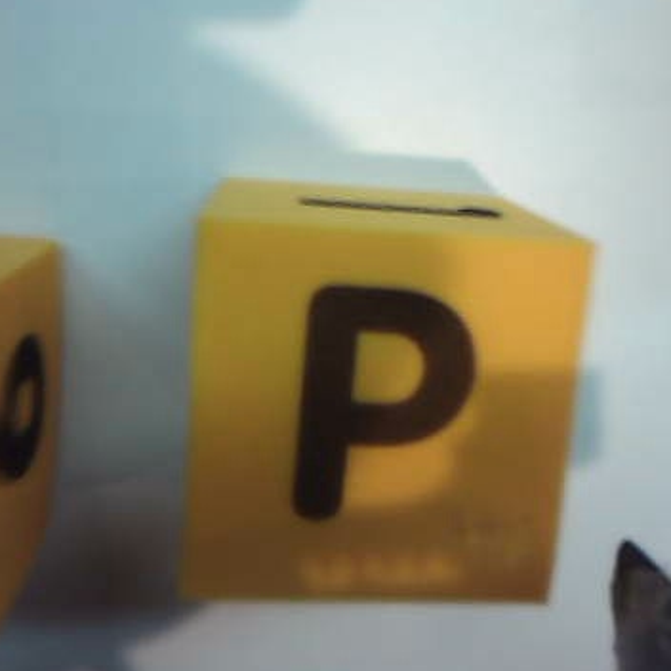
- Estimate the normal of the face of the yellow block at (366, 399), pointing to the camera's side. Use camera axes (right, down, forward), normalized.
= [0.06, 0.27, -0.96]
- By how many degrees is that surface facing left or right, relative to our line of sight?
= 6 deg right
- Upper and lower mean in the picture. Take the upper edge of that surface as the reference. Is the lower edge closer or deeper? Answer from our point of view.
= deeper
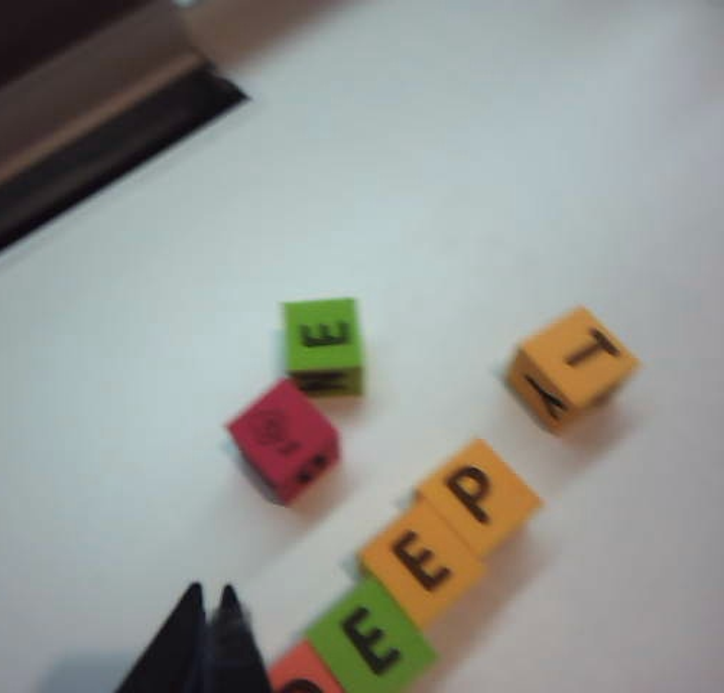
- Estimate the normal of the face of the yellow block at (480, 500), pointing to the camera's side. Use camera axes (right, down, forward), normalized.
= [0.00, -0.45, -0.89]
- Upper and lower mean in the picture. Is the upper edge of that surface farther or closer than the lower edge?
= farther
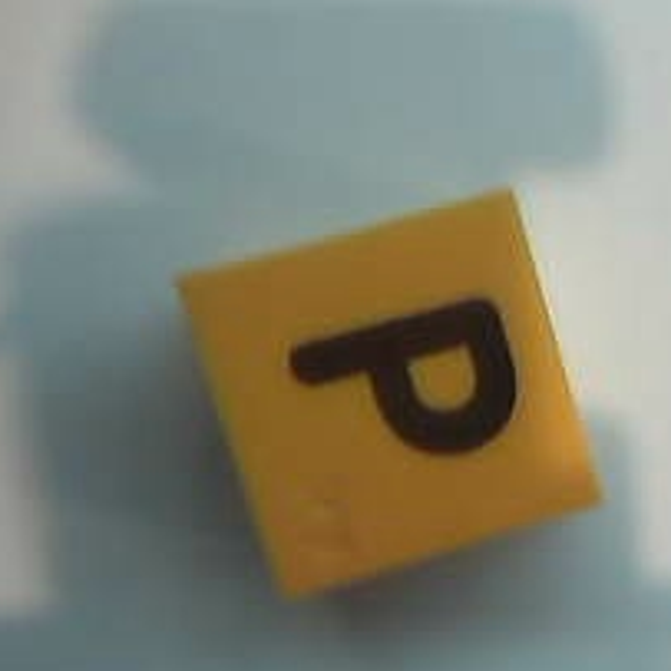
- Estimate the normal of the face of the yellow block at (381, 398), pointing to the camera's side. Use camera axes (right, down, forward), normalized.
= [-0.03, 0.01, -1.00]
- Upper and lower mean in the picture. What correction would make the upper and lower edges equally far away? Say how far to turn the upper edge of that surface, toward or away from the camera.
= turn it 3 deg away from the camera
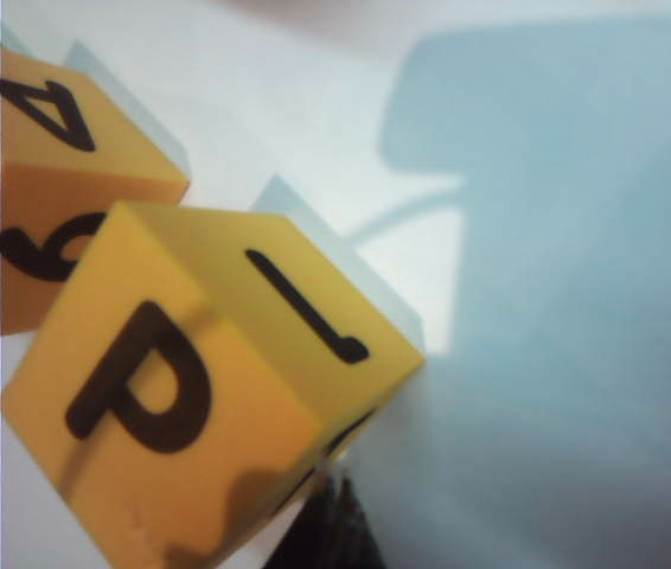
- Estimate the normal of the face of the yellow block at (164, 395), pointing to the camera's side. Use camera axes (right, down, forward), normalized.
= [-0.44, 0.06, -0.90]
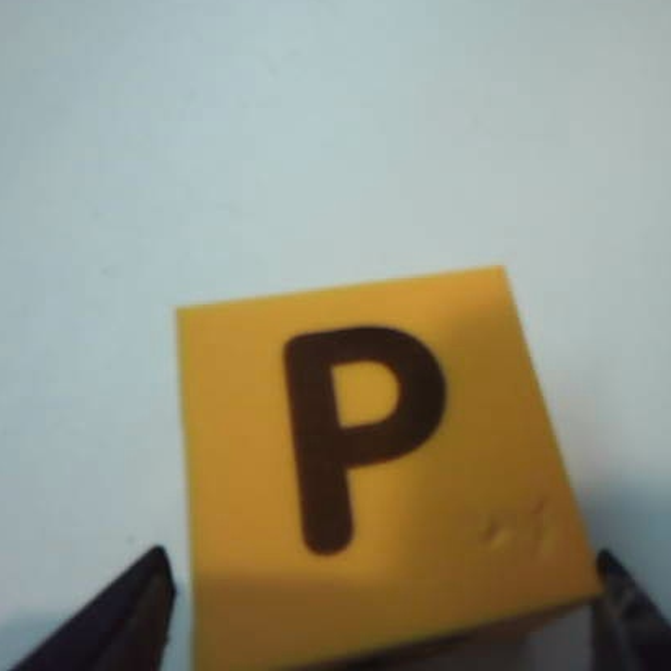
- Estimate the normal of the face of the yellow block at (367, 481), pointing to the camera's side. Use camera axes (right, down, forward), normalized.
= [-0.02, -0.45, -0.89]
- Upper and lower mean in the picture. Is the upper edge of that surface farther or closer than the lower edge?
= farther
